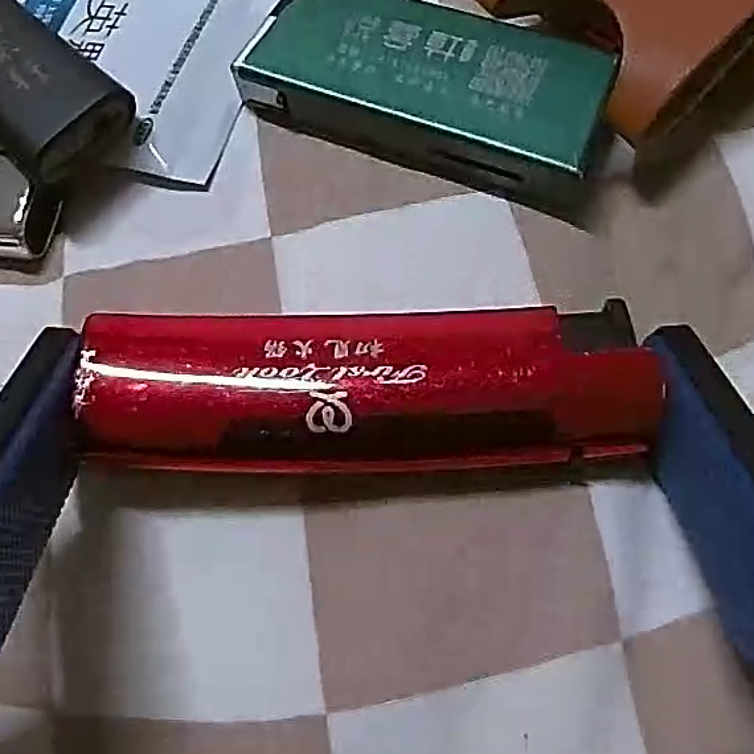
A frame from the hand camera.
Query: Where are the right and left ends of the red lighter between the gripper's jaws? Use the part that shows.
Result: x=663, y=380 and x=75, y=391
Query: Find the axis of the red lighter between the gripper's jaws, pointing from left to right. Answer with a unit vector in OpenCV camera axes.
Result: [1.00, -0.02, -0.05]
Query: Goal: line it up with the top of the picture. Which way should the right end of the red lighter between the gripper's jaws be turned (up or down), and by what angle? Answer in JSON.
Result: {"turn": "down", "degrees": 1}
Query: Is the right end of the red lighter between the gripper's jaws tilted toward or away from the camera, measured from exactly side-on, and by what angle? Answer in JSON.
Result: {"direction": "toward", "degrees": 4}
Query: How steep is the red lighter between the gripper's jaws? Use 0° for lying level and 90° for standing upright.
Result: 6°.
